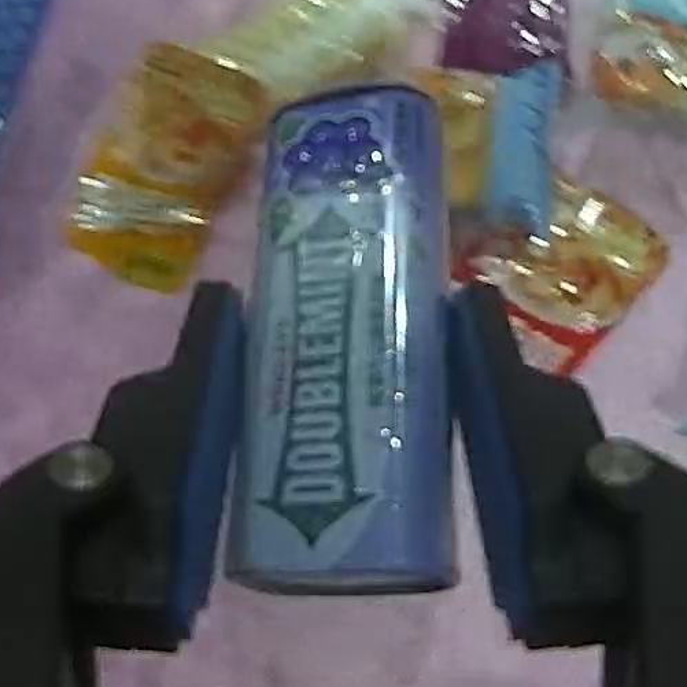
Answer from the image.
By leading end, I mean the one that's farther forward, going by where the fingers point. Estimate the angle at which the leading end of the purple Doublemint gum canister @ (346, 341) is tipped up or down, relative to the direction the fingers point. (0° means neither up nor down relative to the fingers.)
35 degrees up
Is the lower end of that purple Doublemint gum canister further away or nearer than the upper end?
nearer
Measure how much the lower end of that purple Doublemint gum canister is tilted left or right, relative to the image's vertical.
4 degrees left
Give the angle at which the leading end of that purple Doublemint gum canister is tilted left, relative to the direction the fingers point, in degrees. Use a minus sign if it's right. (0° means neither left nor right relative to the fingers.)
-4
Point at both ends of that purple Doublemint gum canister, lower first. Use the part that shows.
(328, 596) and (364, 82)
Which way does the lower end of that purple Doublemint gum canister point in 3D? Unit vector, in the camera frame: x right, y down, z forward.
(-0.07, 0.92, -0.39)
